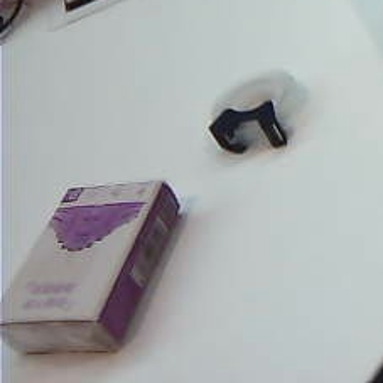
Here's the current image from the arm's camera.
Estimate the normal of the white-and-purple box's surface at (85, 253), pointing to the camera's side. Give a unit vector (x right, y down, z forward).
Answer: [-0.43, -0.60, -0.67]
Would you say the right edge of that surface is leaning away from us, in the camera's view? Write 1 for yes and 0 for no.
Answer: 0
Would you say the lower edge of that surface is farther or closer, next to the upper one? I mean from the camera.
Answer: Closer.
